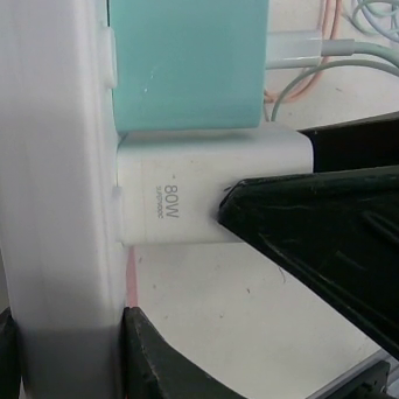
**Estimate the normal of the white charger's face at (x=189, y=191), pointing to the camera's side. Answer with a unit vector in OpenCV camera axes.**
[0.19, 0.21, -0.96]

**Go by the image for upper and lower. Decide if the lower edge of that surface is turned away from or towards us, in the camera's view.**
Away from us

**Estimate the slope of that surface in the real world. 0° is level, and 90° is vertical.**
41°

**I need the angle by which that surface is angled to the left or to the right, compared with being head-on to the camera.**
To the right by 10°

